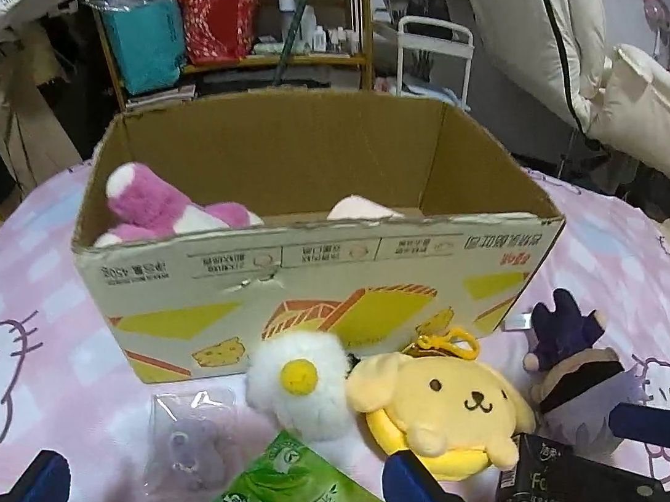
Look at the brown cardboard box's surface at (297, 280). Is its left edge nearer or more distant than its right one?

Nearer

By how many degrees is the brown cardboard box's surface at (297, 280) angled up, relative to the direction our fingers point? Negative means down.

-43

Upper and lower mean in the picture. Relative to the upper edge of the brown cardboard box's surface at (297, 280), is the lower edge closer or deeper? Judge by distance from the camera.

Deeper

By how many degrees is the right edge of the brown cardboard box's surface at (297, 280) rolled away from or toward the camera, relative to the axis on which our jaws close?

Away by 6 deg

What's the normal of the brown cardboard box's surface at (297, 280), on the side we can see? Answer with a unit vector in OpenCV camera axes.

x=0.27, y=0.70, z=-0.66

